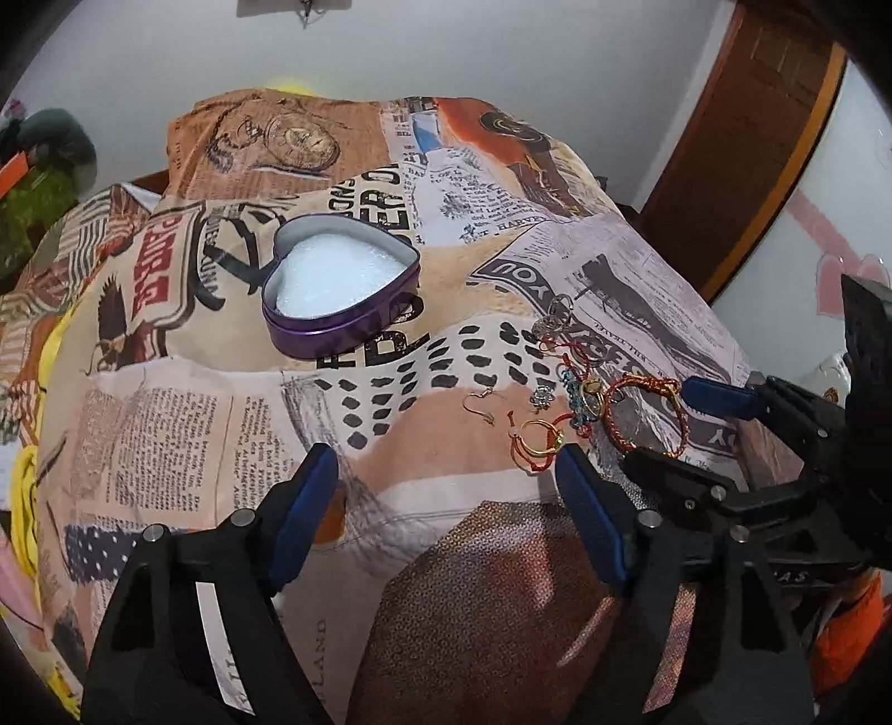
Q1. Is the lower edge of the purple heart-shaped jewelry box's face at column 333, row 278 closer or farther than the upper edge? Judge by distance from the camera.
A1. Closer.

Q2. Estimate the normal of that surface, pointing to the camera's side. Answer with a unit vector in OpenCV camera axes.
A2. [0.10, -0.53, -0.84]

